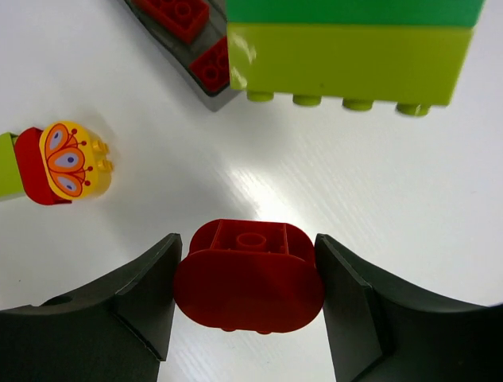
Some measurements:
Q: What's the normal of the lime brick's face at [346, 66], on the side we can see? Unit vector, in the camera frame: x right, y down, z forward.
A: x=-0.27, y=0.53, z=-0.80
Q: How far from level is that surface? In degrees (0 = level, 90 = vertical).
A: 40°
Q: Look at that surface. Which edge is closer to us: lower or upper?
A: Upper
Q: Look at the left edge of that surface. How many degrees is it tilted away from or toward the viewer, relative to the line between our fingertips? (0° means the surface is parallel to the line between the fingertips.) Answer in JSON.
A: {"direction": "away", "degrees": 16}
